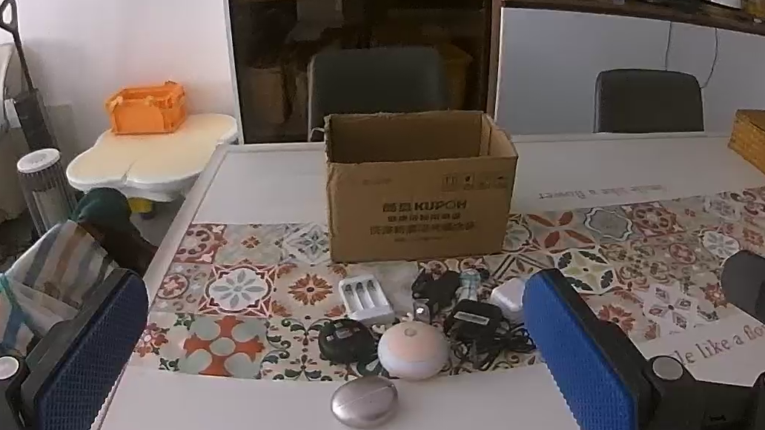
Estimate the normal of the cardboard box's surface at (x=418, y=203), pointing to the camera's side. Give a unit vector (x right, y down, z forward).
[0.08, 0.57, -0.81]

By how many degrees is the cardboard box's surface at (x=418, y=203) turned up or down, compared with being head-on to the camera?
Down by 34°

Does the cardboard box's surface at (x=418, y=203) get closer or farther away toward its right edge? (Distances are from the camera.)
Farther away

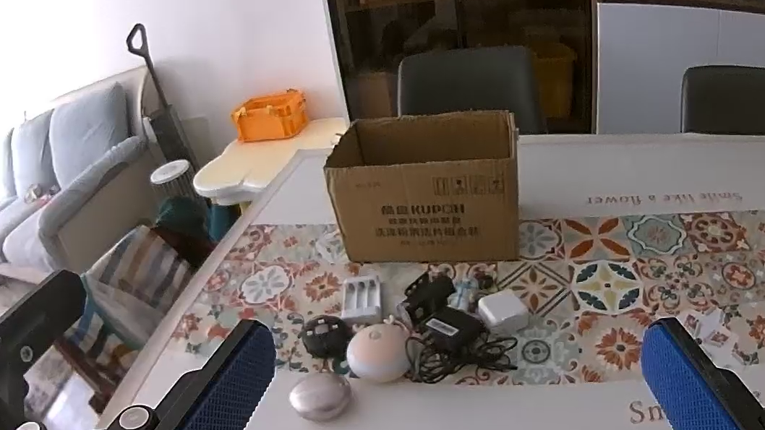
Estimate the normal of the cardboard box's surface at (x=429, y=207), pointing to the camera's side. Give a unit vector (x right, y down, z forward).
[-0.22, 0.59, -0.78]

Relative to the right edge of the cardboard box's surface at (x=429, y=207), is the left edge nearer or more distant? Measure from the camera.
More distant

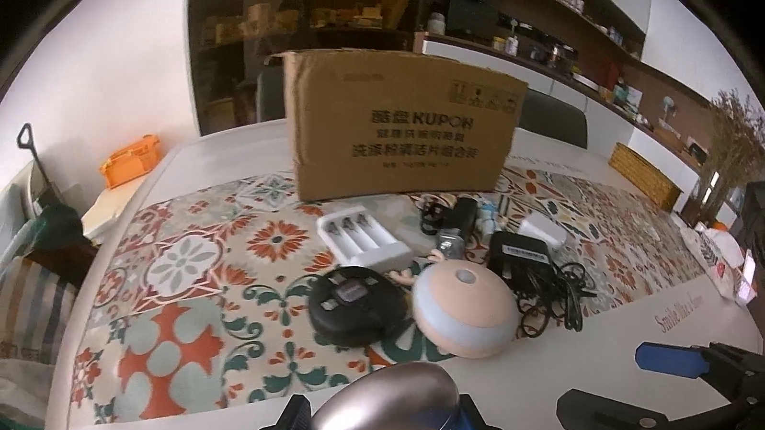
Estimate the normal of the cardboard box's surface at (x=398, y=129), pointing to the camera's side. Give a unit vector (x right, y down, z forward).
[0.30, 0.59, -0.75]

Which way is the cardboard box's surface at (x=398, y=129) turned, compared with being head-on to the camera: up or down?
Down

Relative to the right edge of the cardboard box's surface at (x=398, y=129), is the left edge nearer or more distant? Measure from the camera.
Nearer

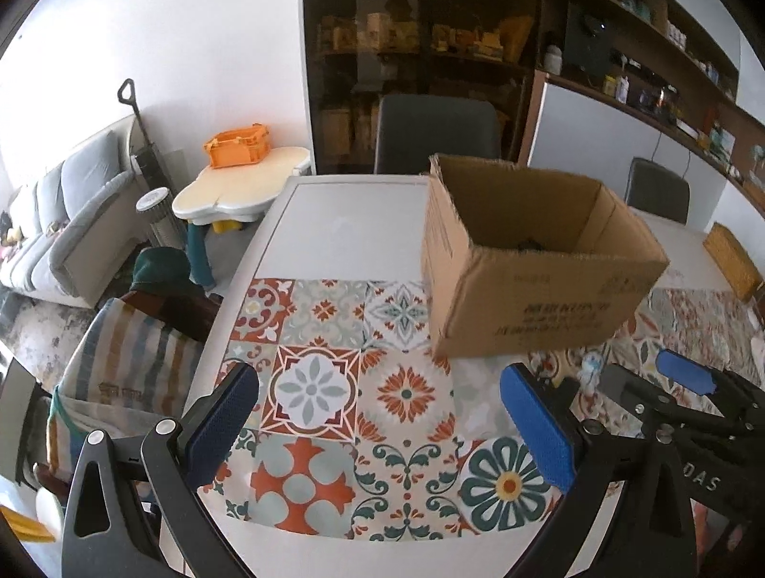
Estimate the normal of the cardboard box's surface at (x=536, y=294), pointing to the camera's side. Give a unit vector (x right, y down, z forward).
[-0.01, 0.77, -0.64]

